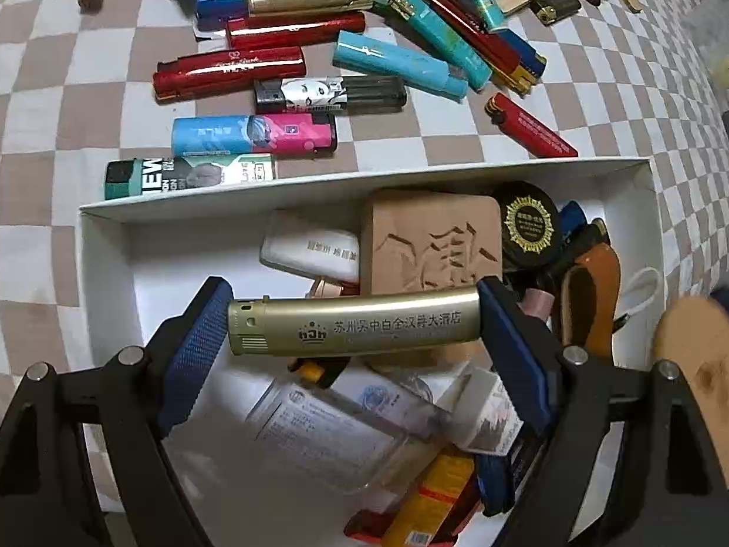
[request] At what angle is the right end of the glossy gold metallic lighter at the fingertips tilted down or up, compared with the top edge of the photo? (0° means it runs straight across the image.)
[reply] 4 degrees up
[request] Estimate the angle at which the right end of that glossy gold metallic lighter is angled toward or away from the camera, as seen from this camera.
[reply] 4 degrees toward the camera
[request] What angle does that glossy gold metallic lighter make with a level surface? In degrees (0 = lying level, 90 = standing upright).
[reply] 19 degrees
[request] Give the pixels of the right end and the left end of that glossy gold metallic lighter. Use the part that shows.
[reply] (486, 312) and (227, 329)
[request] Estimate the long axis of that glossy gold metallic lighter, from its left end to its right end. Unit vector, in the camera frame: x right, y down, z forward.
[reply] x=1.00, y=-0.08, z=-0.03
